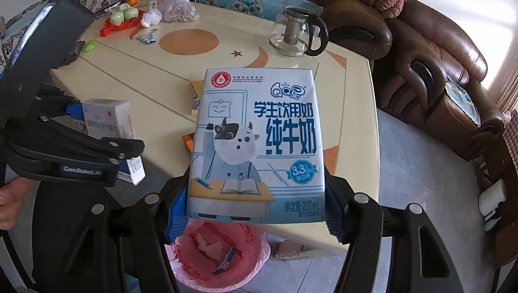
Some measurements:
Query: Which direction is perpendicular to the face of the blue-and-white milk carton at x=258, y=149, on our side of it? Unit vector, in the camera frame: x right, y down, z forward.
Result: (0.00, -0.27, -0.96)
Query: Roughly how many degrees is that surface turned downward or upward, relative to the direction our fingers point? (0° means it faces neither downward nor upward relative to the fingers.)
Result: 41 degrees up
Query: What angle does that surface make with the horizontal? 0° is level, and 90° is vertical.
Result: 21 degrees
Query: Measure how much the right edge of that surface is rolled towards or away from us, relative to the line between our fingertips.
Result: 1 degree towards
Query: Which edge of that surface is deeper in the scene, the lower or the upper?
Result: upper
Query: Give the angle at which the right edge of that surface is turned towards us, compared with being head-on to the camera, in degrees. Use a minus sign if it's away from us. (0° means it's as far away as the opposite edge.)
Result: 0
